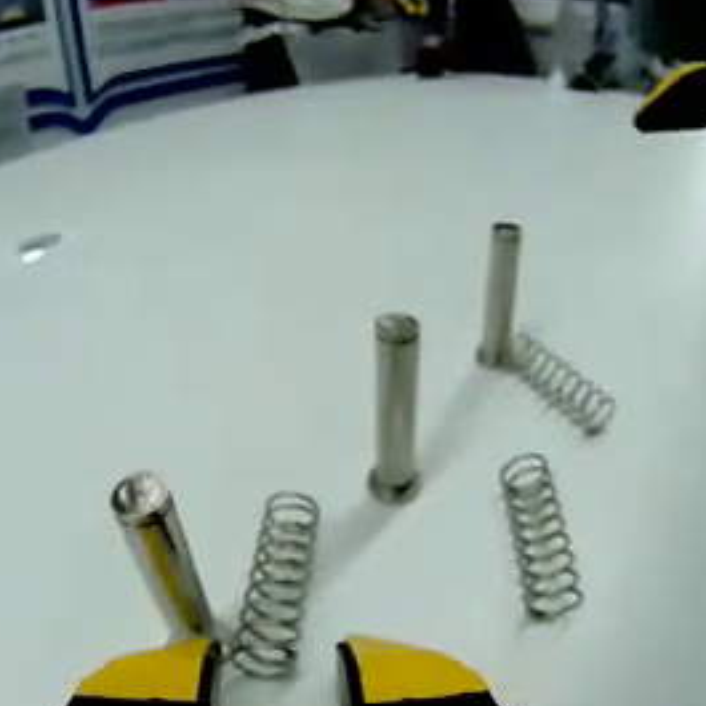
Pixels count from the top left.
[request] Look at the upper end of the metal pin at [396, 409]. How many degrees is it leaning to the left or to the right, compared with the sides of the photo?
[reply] right by 1°
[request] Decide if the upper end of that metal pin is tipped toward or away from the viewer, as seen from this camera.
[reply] toward
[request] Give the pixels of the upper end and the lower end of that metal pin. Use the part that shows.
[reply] [397, 315] and [392, 502]
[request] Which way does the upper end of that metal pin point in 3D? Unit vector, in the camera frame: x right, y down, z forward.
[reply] x=-0.04, y=-0.83, z=-0.55
